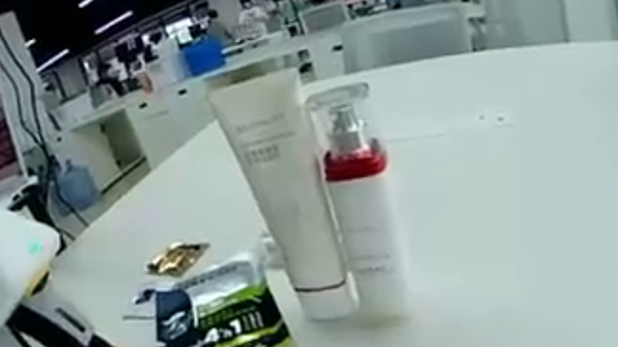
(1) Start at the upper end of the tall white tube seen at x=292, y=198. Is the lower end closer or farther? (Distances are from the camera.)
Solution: farther
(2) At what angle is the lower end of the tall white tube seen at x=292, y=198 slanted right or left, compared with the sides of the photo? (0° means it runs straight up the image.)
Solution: right by 19°
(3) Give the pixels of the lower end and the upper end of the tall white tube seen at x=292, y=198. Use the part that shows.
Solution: x=333, y=319 and x=249, y=78
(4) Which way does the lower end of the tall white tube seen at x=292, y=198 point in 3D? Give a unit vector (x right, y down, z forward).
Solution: (0.29, 0.90, 0.32)
